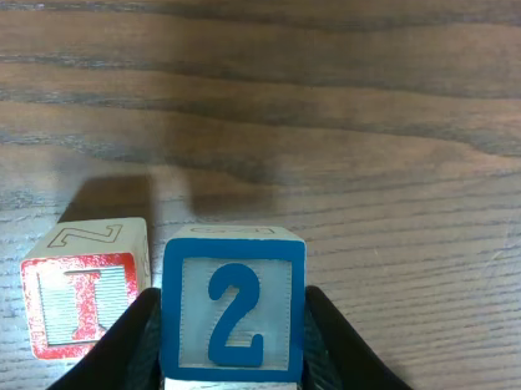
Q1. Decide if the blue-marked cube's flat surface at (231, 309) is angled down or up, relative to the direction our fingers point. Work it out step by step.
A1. Normal (right, down, forward): x=0.11, y=0.00, z=-0.99
Fingers: x=-0.07, y=-0.50, z=0.86
Result: Up

